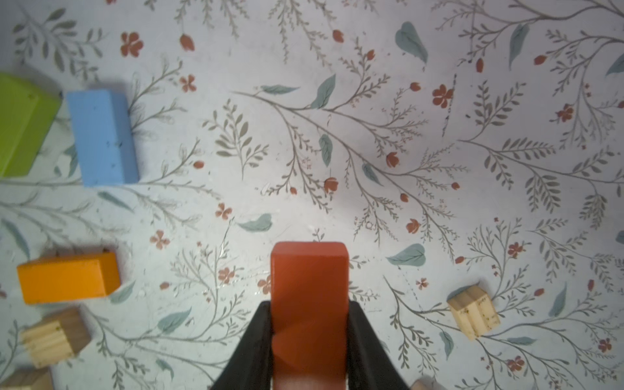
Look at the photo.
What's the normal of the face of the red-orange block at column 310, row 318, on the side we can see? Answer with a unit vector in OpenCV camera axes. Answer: x=0.02, y=0.16, z=-0.99
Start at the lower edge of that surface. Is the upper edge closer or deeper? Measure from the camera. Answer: closer
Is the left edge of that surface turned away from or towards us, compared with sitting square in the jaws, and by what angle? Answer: 0 deg
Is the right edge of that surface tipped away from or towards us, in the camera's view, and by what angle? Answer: 1 deg away from us
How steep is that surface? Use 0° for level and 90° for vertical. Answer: 3 deg
